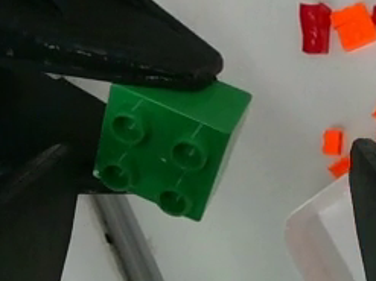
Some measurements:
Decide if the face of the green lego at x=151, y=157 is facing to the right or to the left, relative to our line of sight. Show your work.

Normal (right, down, forward): [-0.31, 0.46, -0.84]
Result: To the left

